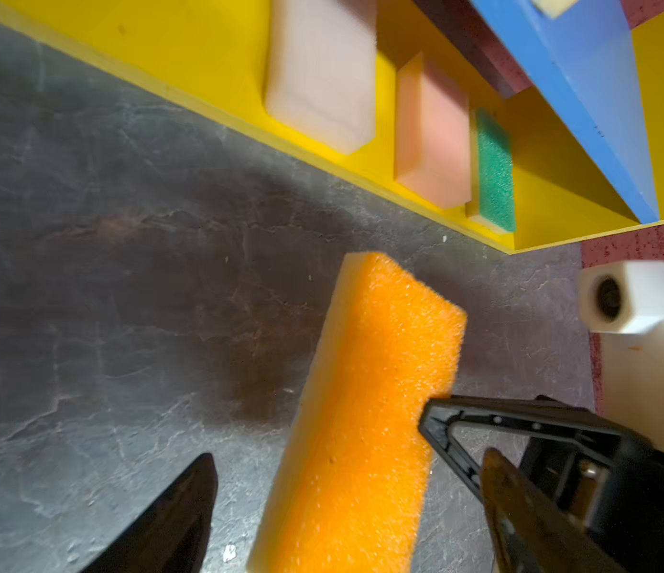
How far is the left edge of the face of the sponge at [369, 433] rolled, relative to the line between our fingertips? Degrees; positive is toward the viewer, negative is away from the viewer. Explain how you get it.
Normal (right, down, forward): [0.53, -0.04, -0.85]
Line between the fingertips: [1.00, 0.00, -0.04]
Result: 34
